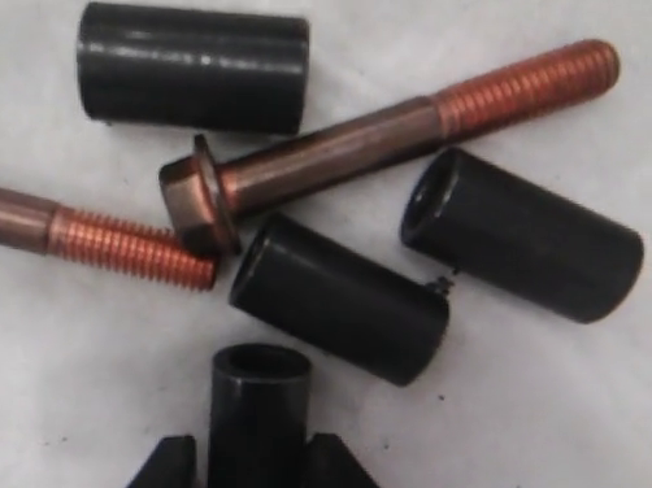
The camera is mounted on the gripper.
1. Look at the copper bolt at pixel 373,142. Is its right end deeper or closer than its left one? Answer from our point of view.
Deeper.
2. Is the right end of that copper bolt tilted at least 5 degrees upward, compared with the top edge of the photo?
Yes.
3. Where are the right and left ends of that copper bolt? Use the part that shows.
618,56 and 169,213
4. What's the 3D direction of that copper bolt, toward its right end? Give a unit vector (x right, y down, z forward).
x=0.94, y=-0.33, z=0.14
